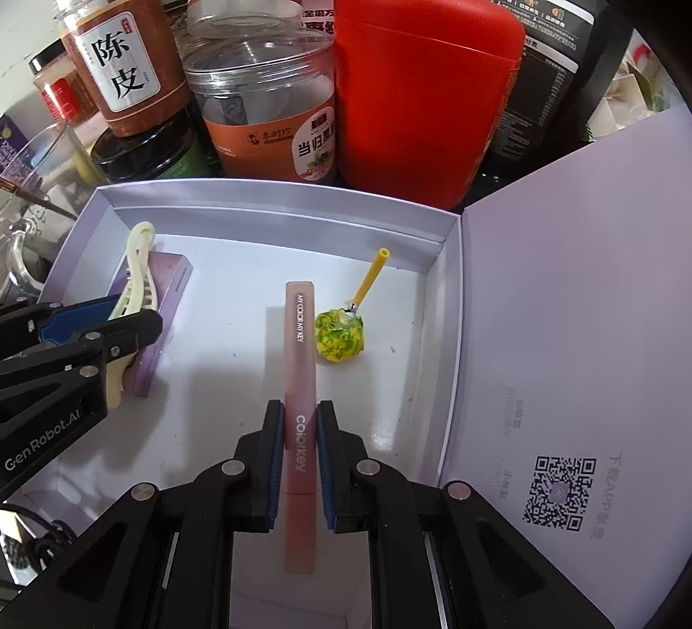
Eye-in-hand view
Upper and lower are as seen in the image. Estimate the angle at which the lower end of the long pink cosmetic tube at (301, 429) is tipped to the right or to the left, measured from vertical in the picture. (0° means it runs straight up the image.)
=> 0 degrees
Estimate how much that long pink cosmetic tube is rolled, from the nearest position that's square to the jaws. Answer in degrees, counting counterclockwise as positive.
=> 0
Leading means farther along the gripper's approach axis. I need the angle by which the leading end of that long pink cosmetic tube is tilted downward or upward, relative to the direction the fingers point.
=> Up by 60 degrees
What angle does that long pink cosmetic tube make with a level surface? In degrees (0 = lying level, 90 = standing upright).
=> 2 degrees
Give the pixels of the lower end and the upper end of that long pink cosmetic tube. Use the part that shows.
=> (301, 574) and (300, 281)
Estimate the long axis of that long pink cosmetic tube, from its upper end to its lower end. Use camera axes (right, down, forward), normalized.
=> [0.05, 0.95, -0.31]
